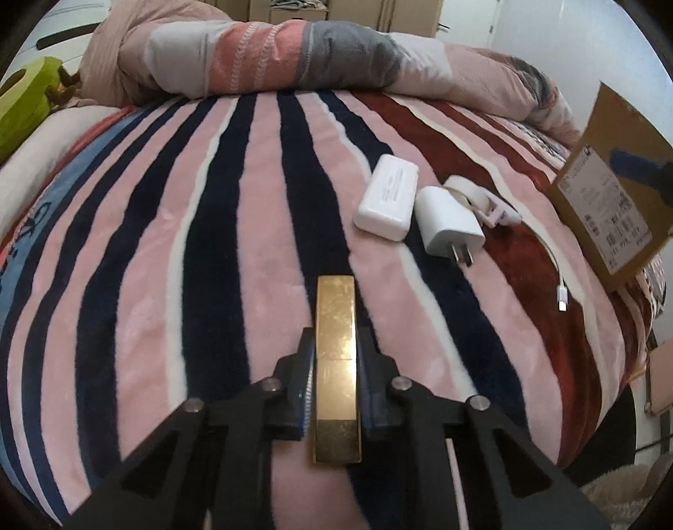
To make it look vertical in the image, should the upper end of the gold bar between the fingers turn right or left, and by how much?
turn it left by 1 degree
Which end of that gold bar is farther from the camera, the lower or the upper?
the upper end
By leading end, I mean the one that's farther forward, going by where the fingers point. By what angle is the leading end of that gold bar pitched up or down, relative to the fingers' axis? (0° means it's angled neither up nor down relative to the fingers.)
up by 40 degrees
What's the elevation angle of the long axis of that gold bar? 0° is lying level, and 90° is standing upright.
4 degrees
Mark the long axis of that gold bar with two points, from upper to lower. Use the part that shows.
(336, 275) and (334, 466)
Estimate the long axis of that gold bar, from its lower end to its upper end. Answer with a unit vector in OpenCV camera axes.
(0.01, -0.82, 0.57)
